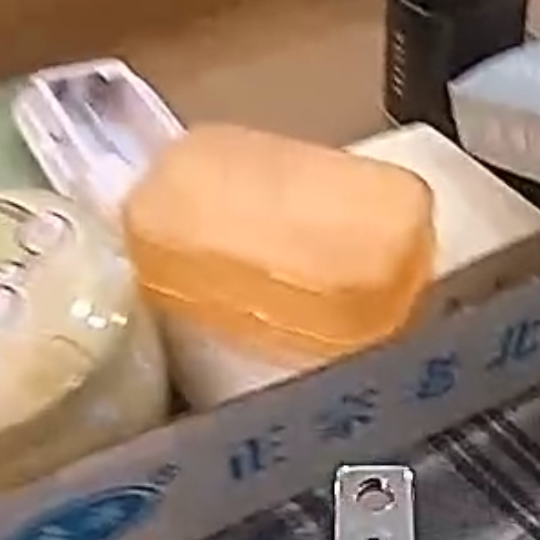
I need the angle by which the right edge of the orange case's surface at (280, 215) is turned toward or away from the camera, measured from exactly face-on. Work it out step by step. Normal (right, down, forward): [-0.04, -0.70, -0.71]
Result: Toward the camera by 3 degrees.
